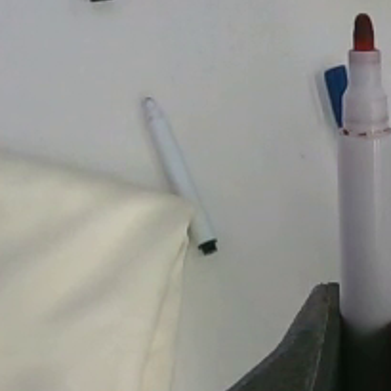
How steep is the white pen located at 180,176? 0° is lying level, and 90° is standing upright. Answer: 1°
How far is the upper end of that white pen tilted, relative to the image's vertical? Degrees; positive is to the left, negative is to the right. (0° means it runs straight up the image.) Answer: 24
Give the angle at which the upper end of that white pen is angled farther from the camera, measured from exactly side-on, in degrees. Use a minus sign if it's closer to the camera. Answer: 17
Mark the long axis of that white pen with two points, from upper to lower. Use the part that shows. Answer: 146,98 and 213,252
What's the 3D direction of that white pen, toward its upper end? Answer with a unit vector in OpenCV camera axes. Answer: [-0.38, -0.89, 0.26]
